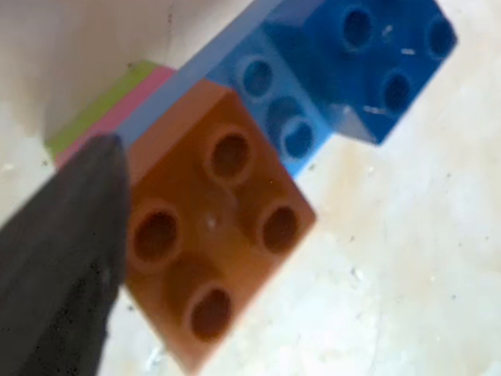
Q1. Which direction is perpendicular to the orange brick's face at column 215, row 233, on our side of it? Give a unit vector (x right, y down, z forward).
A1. x=0.33, y=0.20, z=-0.92

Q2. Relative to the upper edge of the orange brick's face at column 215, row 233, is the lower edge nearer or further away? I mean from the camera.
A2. further away

